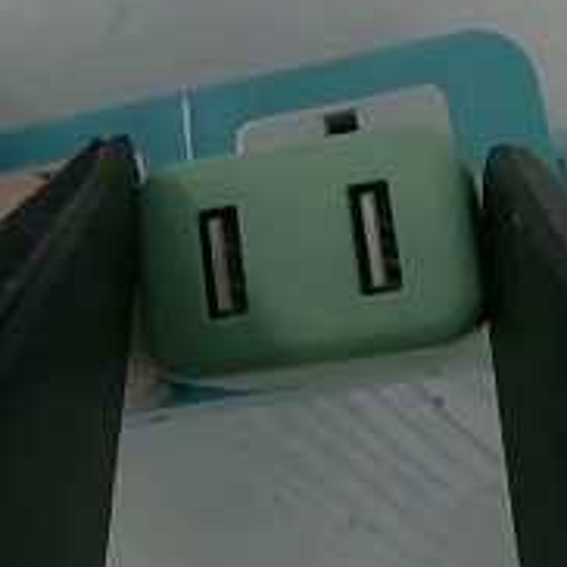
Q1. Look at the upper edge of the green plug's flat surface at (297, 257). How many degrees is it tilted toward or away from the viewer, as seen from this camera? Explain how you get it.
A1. Normal (right, down, forward): x=-0.17, y=-0.05, z=-0.98
Result: away by 4°

